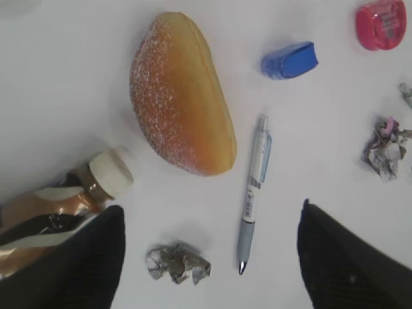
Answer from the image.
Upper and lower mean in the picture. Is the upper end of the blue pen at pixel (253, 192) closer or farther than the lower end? closer
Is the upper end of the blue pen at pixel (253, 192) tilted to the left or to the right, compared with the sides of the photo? right
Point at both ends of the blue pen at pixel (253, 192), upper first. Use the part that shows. (267, 115) and (239, 274)
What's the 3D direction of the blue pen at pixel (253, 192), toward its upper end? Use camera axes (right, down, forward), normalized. (0.14, -0.96, -0.23)
